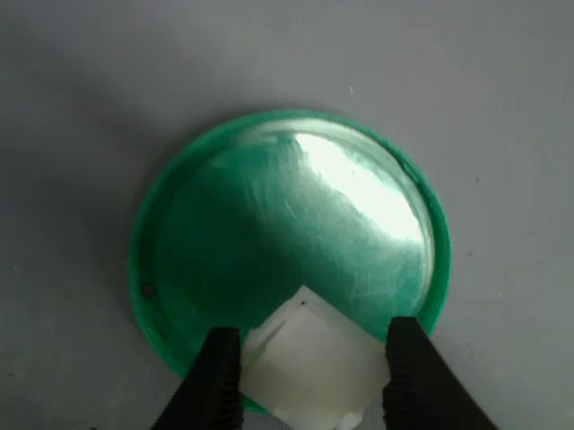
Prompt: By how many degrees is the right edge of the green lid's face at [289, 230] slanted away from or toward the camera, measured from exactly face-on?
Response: Away from the camera by 5°.

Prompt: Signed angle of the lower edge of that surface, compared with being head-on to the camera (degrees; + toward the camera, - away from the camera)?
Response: -16

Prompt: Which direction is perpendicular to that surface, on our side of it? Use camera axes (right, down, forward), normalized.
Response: x=0.07, y=0.24, z=-0.97

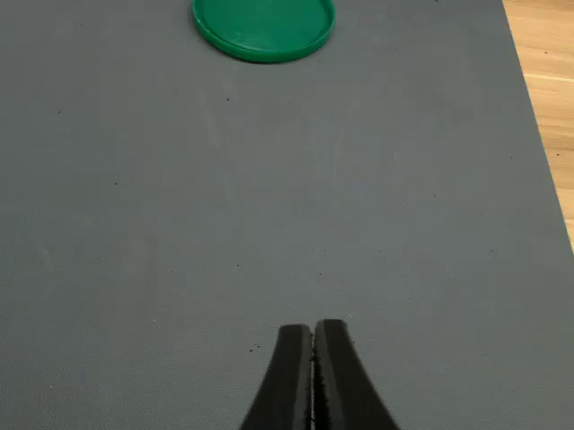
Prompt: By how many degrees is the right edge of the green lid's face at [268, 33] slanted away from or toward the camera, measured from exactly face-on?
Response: Away from the camera by 7°.

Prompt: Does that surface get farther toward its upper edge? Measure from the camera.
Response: Yep.

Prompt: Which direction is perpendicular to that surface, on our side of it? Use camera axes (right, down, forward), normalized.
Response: x=0.10, y=-0.57, z=-0.82

